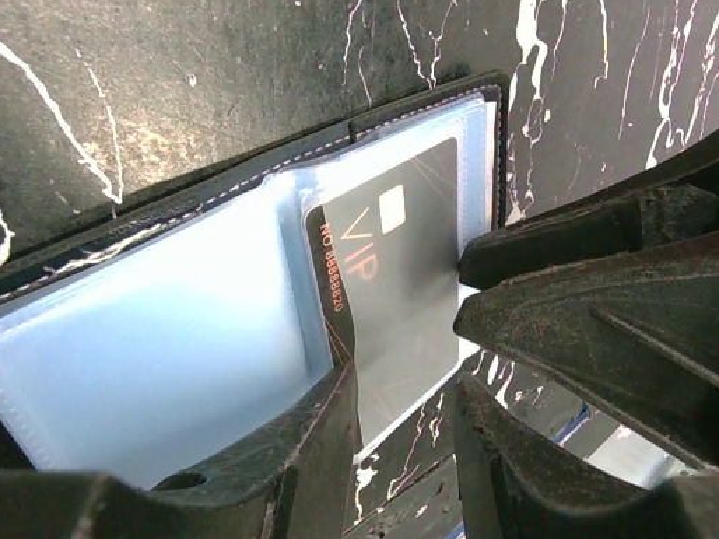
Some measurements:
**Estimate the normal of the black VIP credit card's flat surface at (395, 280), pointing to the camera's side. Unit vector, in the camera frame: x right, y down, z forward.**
[0.66, 0.32, -0.68]

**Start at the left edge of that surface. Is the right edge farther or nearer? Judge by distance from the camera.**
Farther.

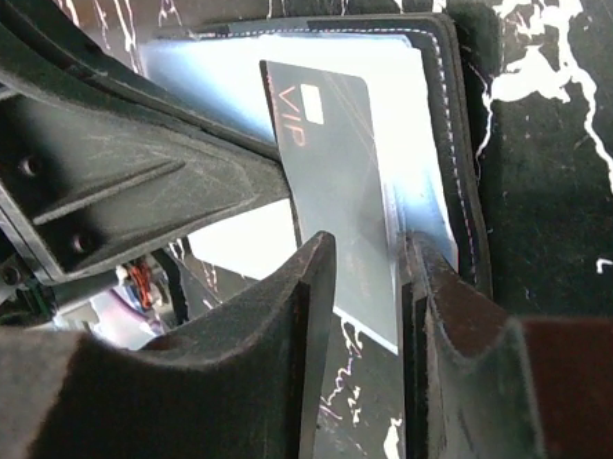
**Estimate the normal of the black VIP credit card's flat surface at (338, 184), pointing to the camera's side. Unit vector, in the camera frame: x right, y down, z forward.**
[-0.80, 0.40, -0.45]

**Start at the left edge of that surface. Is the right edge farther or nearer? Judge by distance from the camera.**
Nearer.

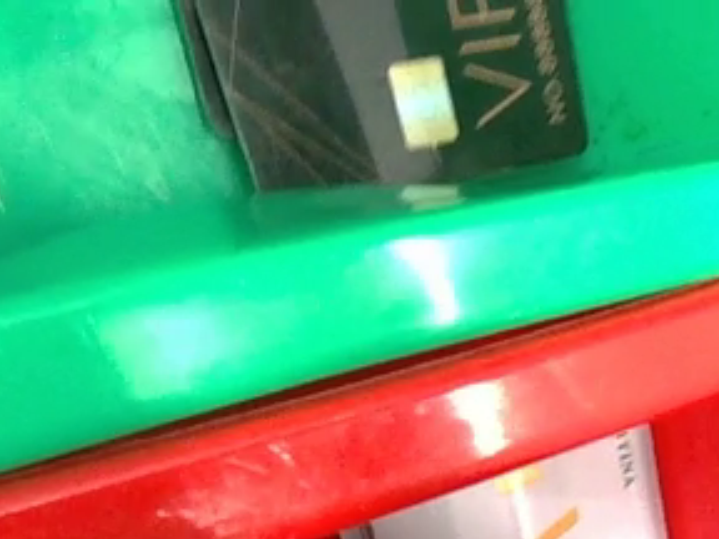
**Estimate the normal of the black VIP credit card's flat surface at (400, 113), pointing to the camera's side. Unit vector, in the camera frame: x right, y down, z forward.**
[0.30, 0.02, -0.95]

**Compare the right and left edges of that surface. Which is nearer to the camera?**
Left.

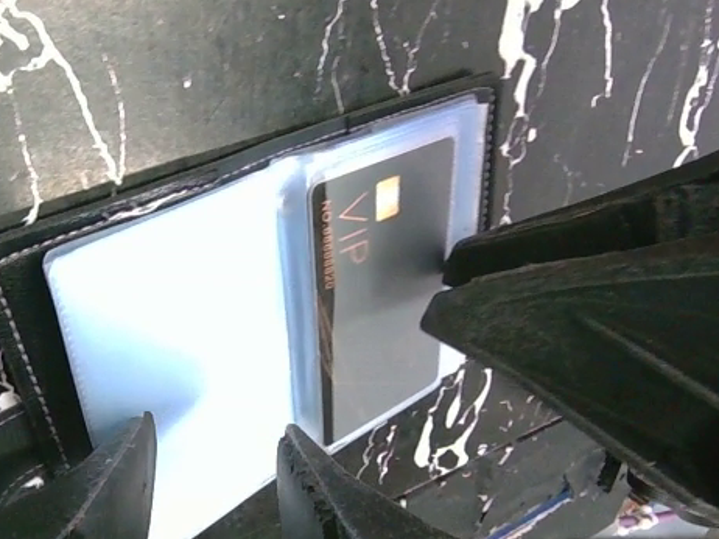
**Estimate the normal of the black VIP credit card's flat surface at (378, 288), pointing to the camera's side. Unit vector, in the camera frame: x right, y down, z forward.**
[0.71, 0.30, -0.64]

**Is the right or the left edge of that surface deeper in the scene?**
Right.

